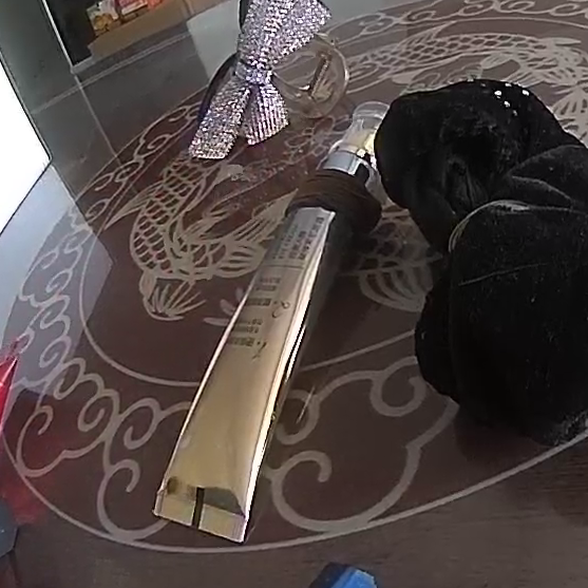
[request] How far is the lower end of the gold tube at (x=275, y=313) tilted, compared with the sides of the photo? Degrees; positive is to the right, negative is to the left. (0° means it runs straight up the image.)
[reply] -26
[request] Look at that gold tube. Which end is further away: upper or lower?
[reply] the upper end
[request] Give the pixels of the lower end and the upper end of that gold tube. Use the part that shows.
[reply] (x=189, y=528) and (x=389, y=111)
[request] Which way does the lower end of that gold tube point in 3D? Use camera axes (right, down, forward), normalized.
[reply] (-0.41, 0.81, -0.42)
